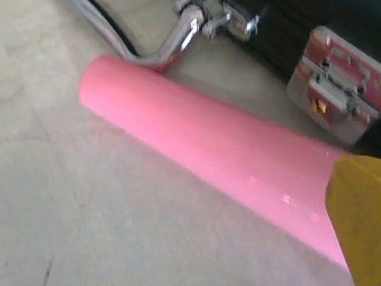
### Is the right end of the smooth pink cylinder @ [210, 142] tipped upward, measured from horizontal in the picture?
no

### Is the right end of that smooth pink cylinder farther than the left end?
no

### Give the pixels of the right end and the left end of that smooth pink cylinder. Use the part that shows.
[365, 227] and [84, 73]

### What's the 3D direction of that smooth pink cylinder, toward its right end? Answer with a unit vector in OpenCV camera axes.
[0.84, 0.45, -0.29]

